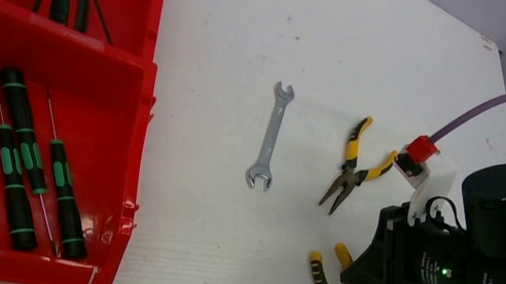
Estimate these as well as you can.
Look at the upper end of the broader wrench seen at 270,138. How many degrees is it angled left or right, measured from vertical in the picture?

Right by 16°.

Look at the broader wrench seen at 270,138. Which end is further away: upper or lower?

Upper.

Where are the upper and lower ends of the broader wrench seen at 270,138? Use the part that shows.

286,84 and 255,189

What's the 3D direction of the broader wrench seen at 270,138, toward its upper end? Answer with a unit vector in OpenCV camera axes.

x=0.26, y=-0.78, z=0.58

